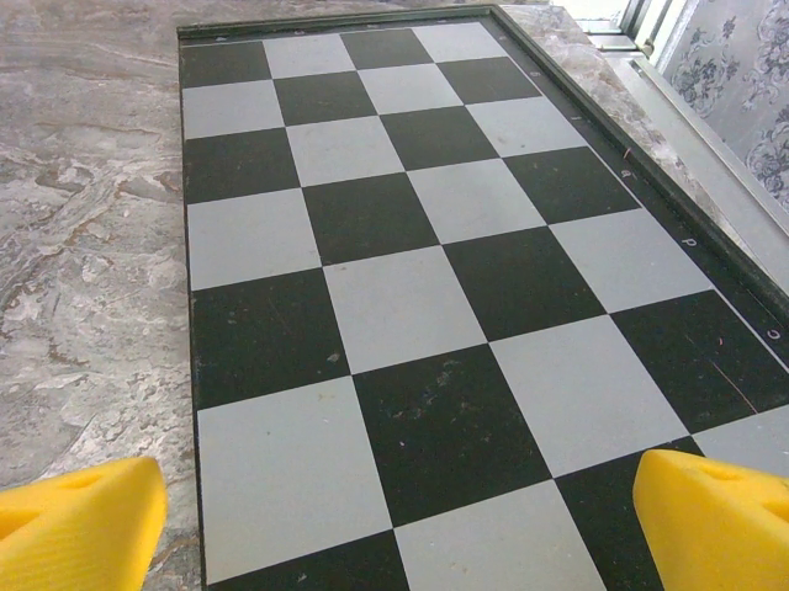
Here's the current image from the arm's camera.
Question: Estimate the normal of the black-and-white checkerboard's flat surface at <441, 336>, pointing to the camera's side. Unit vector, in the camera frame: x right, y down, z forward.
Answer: x=0.04, y=-0.62, z=-0.79

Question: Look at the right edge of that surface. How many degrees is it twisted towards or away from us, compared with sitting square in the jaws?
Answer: 3 degrees away from us

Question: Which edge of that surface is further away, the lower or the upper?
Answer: the upper edge

